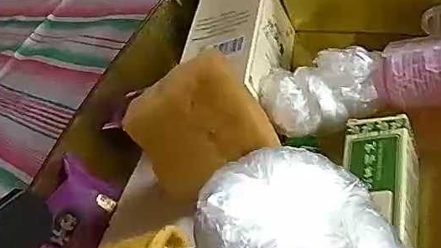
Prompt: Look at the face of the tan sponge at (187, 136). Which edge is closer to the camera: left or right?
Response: the right edge

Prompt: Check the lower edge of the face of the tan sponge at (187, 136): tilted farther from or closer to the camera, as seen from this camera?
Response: farther from the camera

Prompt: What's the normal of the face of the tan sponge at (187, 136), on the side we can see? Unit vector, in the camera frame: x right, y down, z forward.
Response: x=-0.09, y=0.54, z=-0.84

